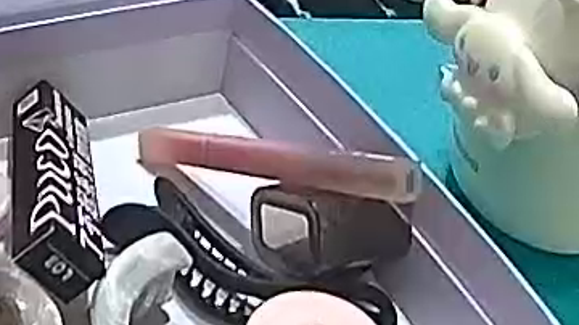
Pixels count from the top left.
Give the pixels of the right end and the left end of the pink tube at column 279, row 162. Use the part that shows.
column 418, row 183 and column 138, row 141

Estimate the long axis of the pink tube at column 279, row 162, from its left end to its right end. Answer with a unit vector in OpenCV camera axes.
x=0.79, y=0.11, z=-0.61

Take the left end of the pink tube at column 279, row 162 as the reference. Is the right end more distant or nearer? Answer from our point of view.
nearer

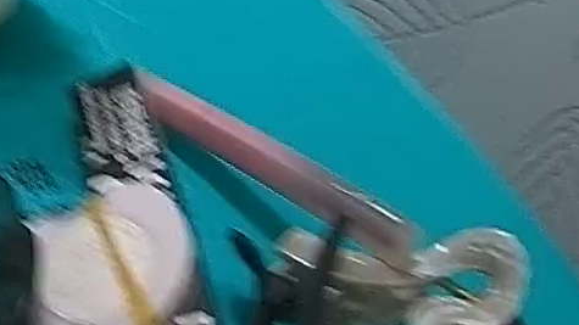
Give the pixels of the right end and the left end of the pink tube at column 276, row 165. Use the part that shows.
column 414, row 251 and column 133, row 85

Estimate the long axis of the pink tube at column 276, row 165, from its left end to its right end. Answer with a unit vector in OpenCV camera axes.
x=0.82, y=0.46, z=-0.34

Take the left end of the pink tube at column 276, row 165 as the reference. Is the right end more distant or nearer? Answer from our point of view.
nearer

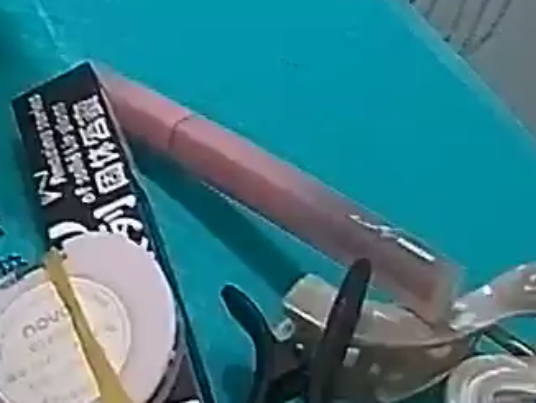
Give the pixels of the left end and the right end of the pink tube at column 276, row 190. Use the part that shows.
column 90, row 86 and column 457, row 301

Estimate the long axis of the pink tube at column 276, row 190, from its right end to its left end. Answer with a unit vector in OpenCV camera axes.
x=-0.82, y=-0.46, z=0.33

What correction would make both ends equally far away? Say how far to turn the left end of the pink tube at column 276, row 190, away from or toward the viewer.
turn it 20 deg toward the viewer

